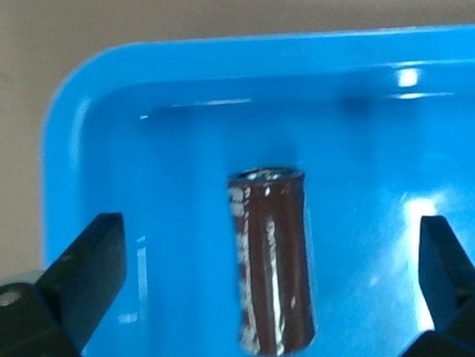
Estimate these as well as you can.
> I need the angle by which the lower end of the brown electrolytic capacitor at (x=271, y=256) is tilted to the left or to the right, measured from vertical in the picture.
right by 4°
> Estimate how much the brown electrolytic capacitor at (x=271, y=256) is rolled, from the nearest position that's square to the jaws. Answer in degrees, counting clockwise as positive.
-3
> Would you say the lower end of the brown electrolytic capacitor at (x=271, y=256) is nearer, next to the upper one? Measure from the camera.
no
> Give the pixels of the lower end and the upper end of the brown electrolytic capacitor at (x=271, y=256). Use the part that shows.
(x=278, y=356) and (x=265, y=168)
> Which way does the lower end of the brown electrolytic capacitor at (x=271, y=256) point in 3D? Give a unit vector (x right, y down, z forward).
[0.08, 0.98, 0.18]
